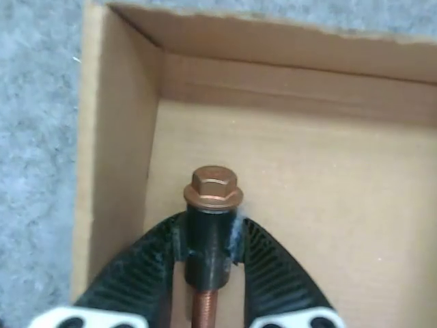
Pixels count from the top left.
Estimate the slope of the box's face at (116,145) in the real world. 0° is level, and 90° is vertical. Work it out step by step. Normal (right, down, forward): (0.99, 0.15, -0.05)
Up: (-0.02, 0.15, -0.99)
Result: 87°
